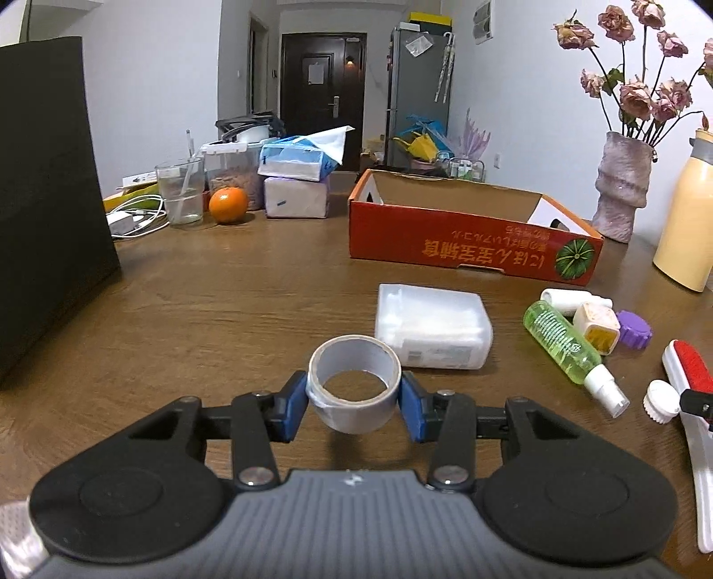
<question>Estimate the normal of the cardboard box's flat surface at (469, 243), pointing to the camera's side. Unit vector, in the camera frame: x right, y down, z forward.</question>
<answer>[-0.13, 0.55, -0.83]</answer>
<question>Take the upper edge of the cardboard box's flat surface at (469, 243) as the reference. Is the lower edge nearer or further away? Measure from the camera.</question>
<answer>Further away</answer>
